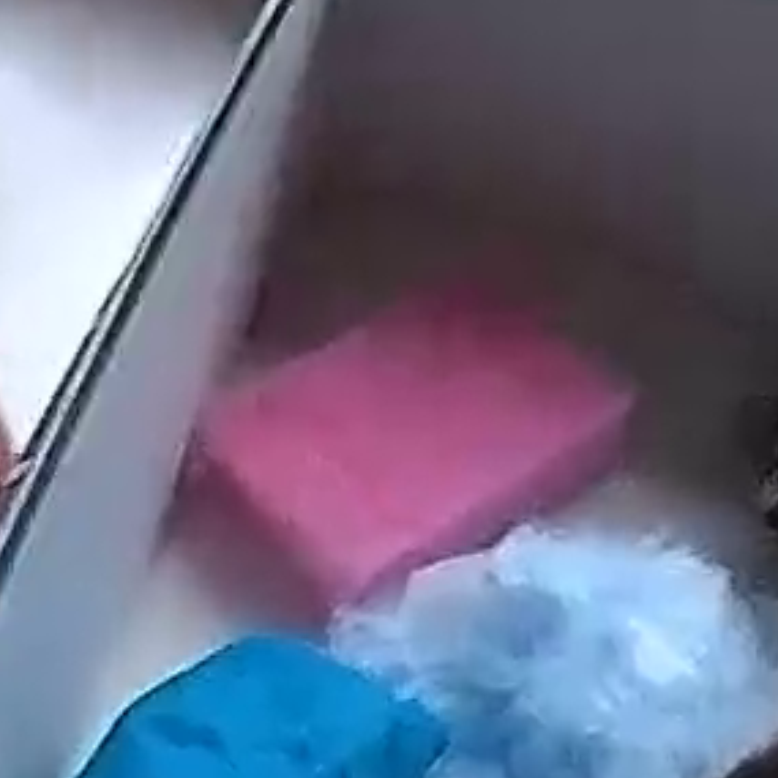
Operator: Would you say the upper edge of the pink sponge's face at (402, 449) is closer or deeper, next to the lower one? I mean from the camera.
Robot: deeper
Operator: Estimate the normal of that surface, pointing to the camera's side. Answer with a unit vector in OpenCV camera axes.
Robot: [0.08, -0.60, -0.79]
